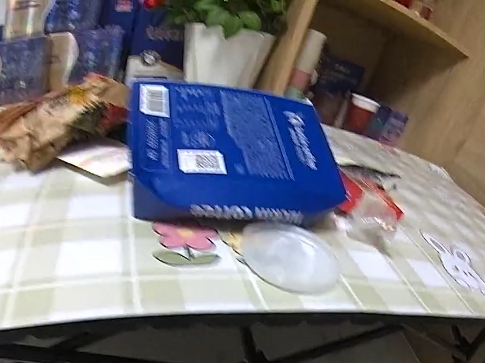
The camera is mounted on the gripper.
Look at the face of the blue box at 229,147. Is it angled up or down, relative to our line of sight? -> up
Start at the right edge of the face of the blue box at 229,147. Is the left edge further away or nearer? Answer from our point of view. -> nearer
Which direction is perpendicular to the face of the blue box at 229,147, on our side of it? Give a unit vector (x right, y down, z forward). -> x=0.31, y=-0.63, z=-0.71
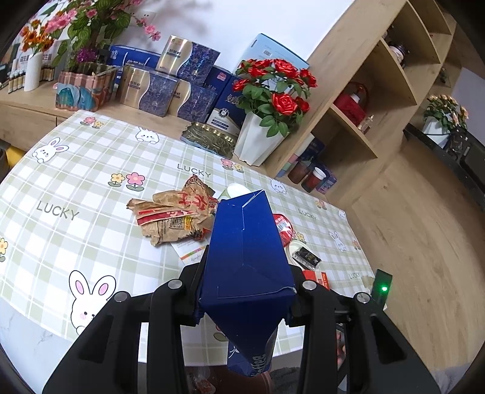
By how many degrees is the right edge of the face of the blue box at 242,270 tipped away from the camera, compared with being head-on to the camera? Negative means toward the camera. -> -10
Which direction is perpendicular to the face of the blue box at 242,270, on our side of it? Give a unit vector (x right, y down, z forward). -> x=-0.14, y=-0.88, z=-0.46
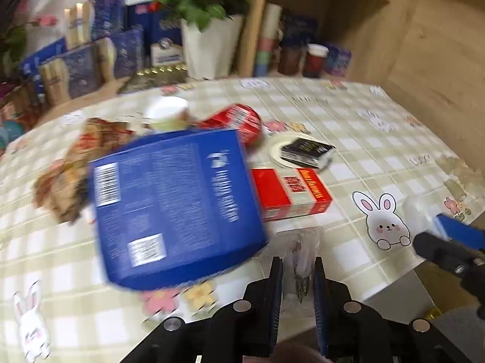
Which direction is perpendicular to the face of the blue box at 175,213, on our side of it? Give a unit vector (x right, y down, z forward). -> x=0.14, y=-0.33, z=-0.93
